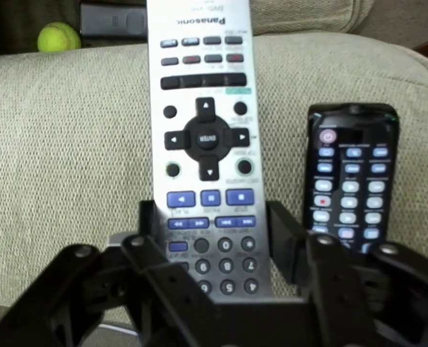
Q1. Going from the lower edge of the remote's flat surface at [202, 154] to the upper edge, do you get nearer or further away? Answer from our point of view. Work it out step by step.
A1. Normal (right, down, forward): [0.13, -0.12, -0.98]
Result: Further away

